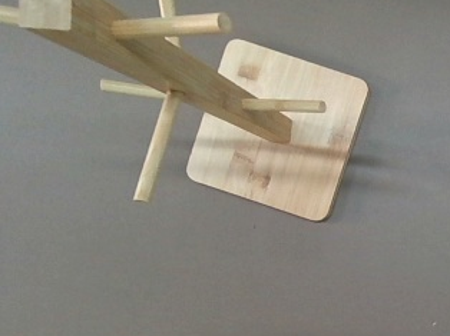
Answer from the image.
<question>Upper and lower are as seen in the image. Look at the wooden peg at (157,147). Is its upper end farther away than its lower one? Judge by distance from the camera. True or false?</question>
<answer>True</answer>
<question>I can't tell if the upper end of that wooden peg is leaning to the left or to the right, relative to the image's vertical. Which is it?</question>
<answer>Right</answer>
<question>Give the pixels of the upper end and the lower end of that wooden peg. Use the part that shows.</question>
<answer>(174,91) and (141,202)</answer>
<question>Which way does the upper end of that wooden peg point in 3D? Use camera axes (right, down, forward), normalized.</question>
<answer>[0.24, -0.90, 0.36]</answer>
